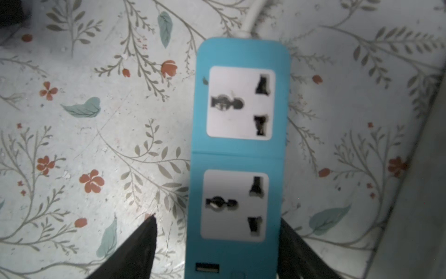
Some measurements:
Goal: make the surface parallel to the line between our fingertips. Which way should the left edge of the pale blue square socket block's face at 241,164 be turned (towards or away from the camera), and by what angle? Turn it 1 degree towards the camera
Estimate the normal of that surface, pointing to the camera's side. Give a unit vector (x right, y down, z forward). [0.04, 0.03, -1.00]
